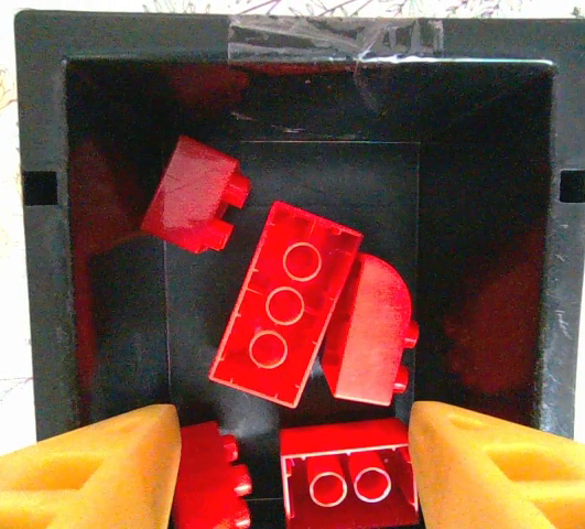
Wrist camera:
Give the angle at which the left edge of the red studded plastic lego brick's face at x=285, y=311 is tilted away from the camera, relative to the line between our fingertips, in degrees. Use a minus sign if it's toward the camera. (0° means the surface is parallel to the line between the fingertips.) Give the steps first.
Normal (right, down, forward): x=0.02, y=0.09, z=-1.00
Line between the fingertips: x=1.00, y=-0.02, z=0.00
Result: -1
